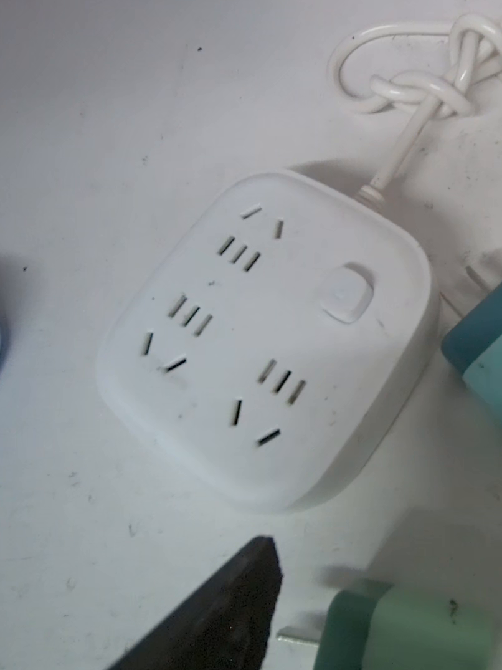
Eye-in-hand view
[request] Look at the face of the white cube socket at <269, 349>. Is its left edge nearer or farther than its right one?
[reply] farther
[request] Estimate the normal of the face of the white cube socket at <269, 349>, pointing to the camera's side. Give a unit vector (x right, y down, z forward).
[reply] x=-0.52, y=-0.31, z=-0.80
